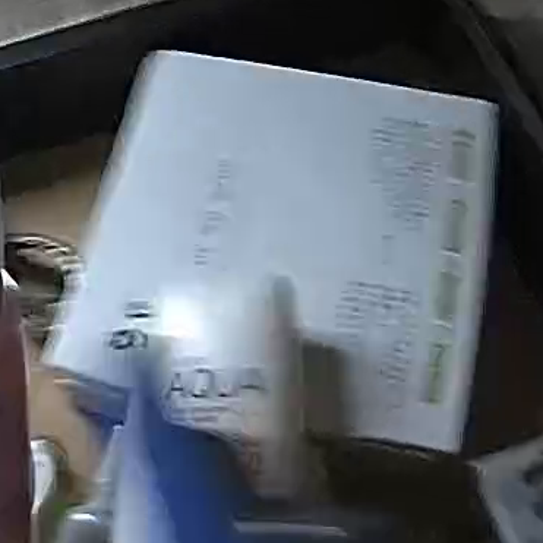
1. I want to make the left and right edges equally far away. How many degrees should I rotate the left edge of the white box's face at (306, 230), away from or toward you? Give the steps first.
Normal (right, down, forward): [0.01, -0.45, -0.89]
Result: turn it 3 deg away from me
